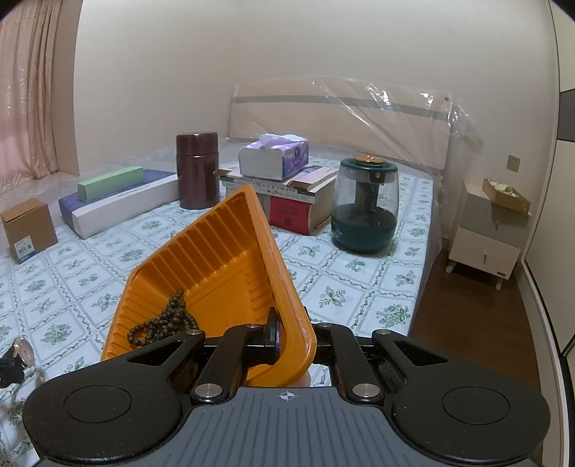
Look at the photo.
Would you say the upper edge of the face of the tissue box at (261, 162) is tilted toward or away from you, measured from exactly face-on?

toward

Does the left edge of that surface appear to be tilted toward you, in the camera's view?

no

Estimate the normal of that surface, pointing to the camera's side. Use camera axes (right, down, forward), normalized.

[-0.40, 0.46, -0.79]

